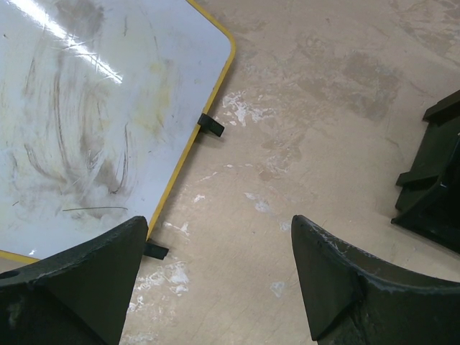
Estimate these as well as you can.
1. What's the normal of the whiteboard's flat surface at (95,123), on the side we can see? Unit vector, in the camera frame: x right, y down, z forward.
(0.51, 0.07, -0.86)
